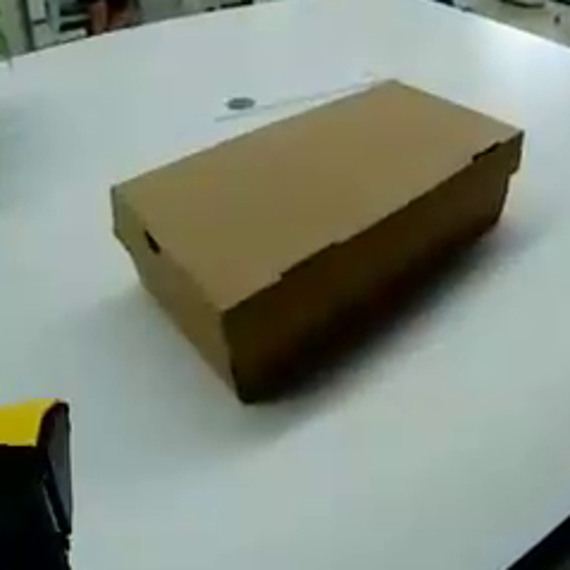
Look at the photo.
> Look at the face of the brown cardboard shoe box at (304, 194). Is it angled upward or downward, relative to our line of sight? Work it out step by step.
Normal (right, down, forward): (-0.07, -0.71, -0.70)
Result: Upward.
